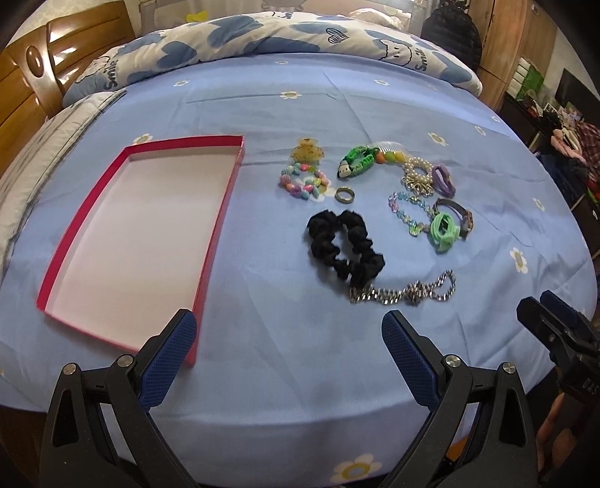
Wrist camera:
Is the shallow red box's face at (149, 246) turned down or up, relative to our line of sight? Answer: up
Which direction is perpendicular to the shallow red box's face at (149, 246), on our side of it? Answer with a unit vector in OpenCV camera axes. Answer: [0.09, -0.57, -0.82]
